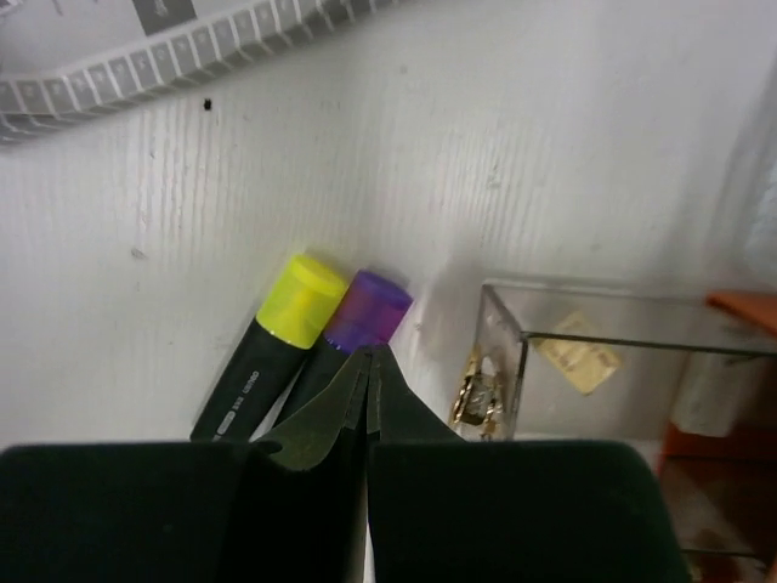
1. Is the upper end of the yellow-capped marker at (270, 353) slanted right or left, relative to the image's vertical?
right
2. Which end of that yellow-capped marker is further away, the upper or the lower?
the lower end
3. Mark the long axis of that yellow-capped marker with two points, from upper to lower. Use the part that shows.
(323, 263) and (212, 450)
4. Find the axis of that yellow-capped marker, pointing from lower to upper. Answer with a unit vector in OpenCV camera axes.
x=0.53, y=-0.80, z=-0.28
